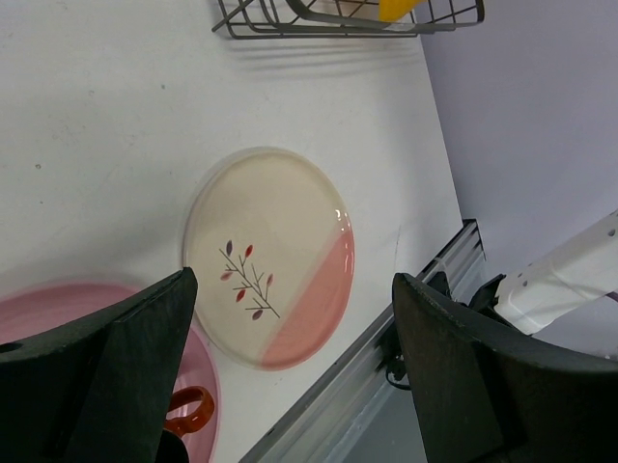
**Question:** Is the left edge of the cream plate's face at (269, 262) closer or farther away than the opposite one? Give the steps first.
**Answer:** Normal (right, down, forward): x=0.71, y=-0.06, z=-0.70
Result: closer

